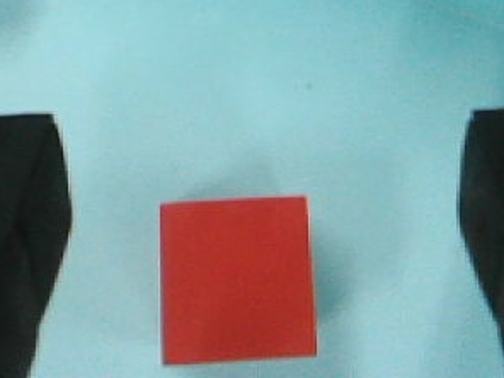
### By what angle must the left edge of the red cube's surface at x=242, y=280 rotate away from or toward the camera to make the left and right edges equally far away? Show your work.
Normal (right, down, forward): [0.06, -0.12, -0.99]
Result: Turn it away from the camera by 3°.

